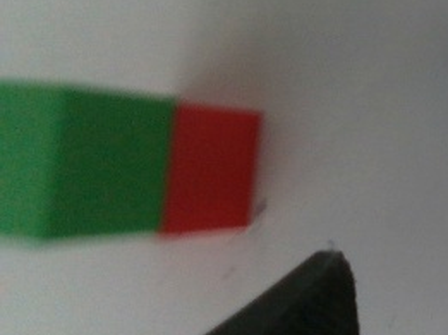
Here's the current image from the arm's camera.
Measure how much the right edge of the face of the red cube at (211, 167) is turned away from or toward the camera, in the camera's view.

53 deg away.

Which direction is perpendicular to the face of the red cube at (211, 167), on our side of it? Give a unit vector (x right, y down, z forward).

[0.81, 0.09, -0.59]

